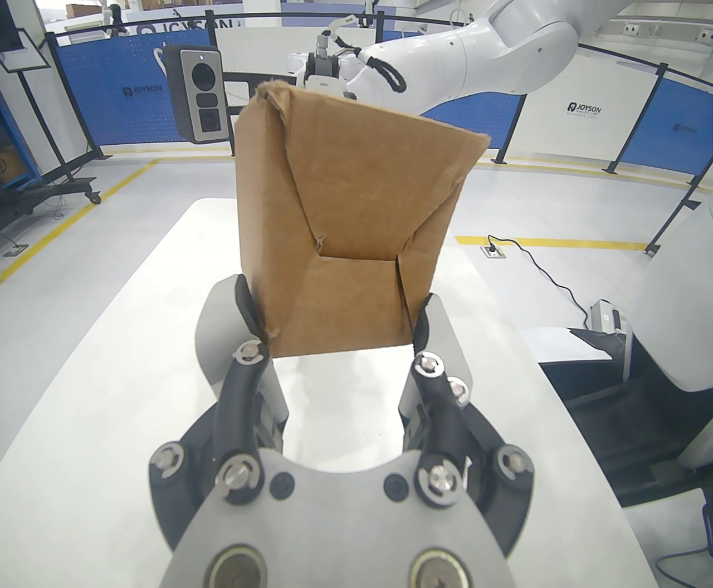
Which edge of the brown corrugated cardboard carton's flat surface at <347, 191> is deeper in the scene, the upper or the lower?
the lower edge
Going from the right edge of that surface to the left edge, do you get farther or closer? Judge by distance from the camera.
closer
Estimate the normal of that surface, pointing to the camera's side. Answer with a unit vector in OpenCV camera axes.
(0.27, 0.54, -0.79)
